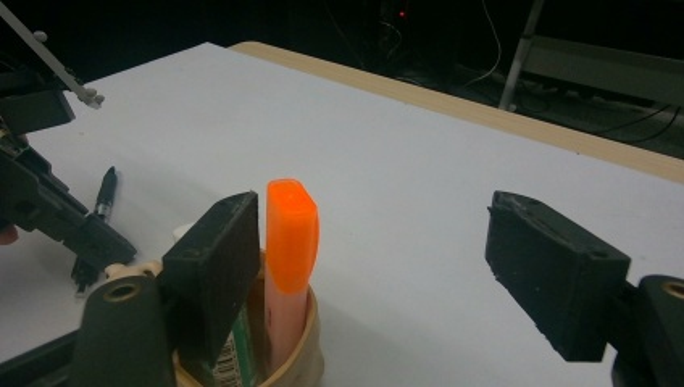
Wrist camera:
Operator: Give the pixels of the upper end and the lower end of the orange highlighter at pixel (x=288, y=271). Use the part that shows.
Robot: (x=295, y=179) and (x=280, y=373)
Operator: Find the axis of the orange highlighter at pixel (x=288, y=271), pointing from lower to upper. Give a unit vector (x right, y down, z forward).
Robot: [0.13, -0.86, -0.50]
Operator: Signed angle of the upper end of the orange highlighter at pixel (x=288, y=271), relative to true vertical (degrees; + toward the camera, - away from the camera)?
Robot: -9
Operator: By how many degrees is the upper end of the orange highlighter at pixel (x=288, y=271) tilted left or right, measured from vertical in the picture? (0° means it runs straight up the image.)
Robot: 4° right
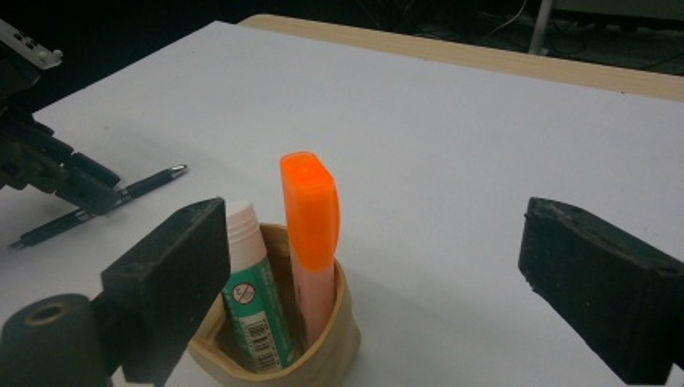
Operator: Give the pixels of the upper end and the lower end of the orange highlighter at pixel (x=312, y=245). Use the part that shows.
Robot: (x=308, y=151) and (x=316, y=346)
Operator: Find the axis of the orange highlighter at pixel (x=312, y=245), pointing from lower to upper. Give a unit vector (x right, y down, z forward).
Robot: [0.02, -0.82, -0.57]
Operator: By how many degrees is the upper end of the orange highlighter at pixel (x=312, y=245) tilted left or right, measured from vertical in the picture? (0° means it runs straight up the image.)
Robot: 2° left
